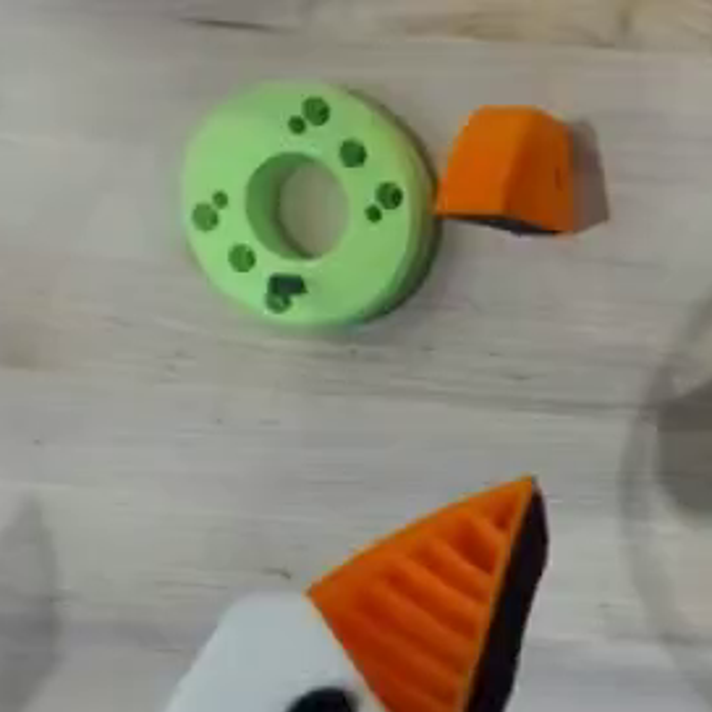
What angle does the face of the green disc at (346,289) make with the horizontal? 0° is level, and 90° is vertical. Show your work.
Normal (right, down, forward): (-0.42, 0.08, -0.91)
Up: (-0.43, 0.07, -0.90)
Result: 1°
